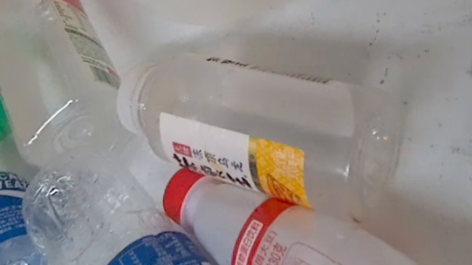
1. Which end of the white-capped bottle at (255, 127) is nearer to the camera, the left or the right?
Right
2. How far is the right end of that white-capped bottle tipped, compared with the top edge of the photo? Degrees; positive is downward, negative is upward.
18
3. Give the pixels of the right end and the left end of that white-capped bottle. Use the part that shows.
(393, 173) and (121, 82)
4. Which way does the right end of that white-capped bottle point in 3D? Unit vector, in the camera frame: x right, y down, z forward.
x=0.82, y=0.26, z=-0.51
